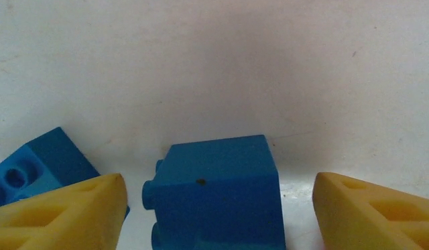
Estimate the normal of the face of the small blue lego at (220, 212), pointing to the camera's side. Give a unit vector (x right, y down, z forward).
(-0.05, 0.32, -0.95)
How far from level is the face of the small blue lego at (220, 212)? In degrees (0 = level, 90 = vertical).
0 degrees
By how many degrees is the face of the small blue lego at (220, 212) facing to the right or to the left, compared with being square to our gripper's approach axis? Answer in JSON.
{"direction": "left", "degrees": 2}
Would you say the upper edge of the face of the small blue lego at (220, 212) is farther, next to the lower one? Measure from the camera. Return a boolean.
false
